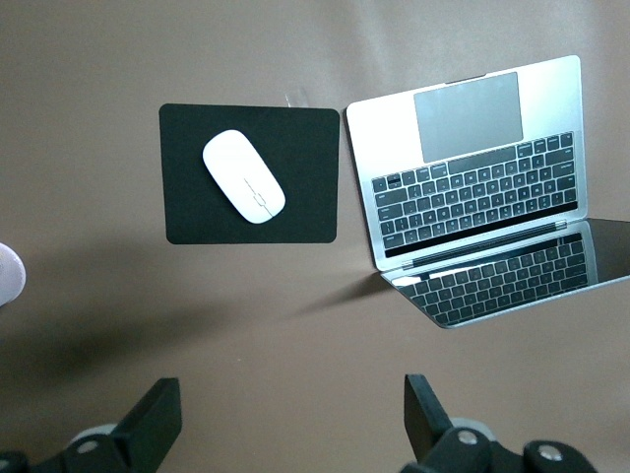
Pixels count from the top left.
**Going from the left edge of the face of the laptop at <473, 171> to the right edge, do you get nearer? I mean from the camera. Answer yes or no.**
no

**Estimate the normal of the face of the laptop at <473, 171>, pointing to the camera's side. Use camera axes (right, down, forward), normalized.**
(0.12, 0.20, -0.97)

